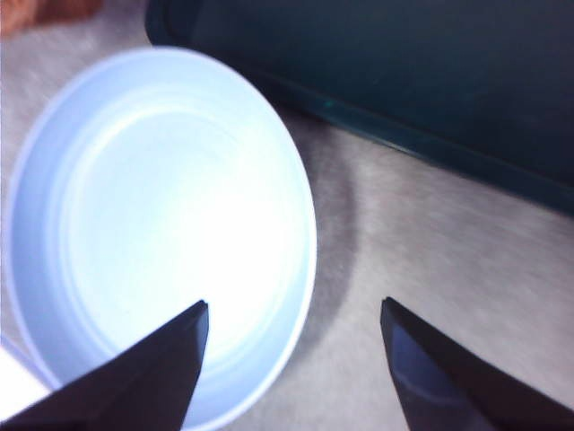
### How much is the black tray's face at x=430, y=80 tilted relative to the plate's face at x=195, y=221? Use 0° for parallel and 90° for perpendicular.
1 degree.

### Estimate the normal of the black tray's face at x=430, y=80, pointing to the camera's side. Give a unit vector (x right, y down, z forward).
(-0.38, -0.04, -0.93)

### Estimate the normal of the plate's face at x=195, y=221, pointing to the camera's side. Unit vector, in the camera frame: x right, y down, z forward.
(-0.37, -0.03, -0.93)

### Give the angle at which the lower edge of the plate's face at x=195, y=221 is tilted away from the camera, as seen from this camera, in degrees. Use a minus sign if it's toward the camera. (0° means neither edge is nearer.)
-1

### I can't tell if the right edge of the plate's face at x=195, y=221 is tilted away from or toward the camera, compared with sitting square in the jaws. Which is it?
Toward.

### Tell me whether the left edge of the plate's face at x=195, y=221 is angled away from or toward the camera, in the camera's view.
Away.

